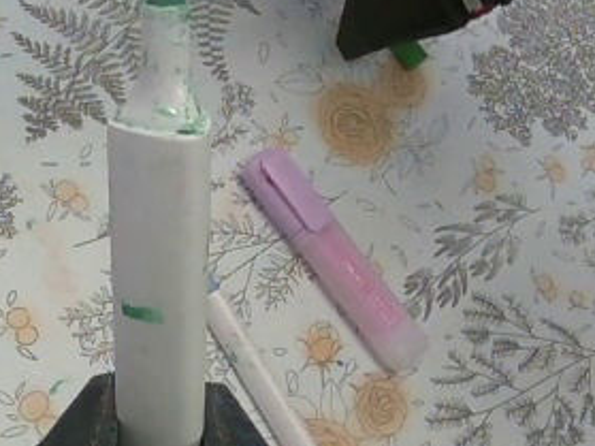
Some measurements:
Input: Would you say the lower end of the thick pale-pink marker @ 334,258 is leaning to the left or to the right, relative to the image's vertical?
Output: Right
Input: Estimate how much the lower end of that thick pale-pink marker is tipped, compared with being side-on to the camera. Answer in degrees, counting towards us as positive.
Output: -5
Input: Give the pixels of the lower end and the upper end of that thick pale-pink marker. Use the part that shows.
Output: 415,364 and 254,156
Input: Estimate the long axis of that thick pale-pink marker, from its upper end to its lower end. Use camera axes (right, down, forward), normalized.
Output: x=0.61, y=0.79, z=0.03
